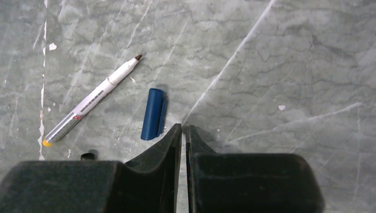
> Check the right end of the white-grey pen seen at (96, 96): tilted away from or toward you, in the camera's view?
toward
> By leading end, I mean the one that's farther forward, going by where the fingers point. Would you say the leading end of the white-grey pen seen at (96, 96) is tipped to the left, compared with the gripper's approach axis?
no
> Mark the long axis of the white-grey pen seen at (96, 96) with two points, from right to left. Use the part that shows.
(141, 54) and (44, 146)
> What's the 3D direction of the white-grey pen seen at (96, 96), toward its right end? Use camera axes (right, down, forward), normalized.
x=0.76, y=-0.57, z=-0.30
